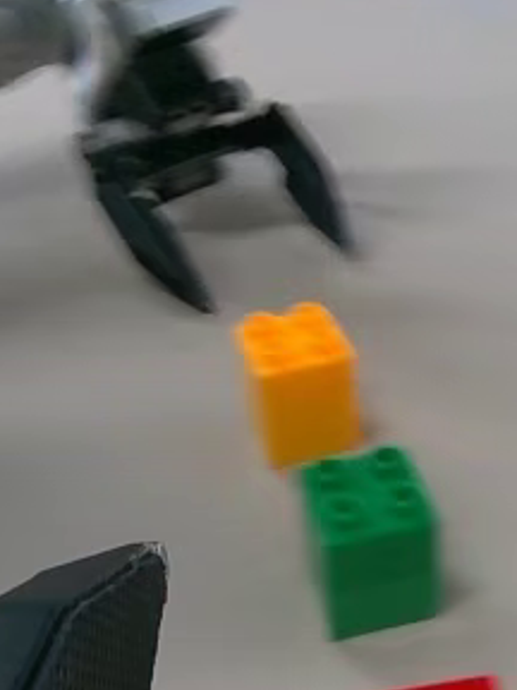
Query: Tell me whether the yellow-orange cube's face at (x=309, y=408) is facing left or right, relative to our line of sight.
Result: Right.
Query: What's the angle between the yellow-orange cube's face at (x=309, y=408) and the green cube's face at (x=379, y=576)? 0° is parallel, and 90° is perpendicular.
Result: 4 deg.
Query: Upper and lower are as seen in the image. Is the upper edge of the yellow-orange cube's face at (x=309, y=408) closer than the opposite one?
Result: Yes.
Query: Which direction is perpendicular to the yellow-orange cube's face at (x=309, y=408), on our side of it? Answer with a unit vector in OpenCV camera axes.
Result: (0.22, 0.45, -0.87)
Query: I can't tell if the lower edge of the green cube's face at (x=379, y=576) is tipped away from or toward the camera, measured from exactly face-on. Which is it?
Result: Away from the camera.
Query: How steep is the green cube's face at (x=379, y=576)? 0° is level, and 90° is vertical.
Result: 89 deg.
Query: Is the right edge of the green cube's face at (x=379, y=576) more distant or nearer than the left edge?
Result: More distant.
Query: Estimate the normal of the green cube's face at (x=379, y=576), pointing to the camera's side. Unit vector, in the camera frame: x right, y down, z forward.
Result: (0.17, 0.51, -0.85)
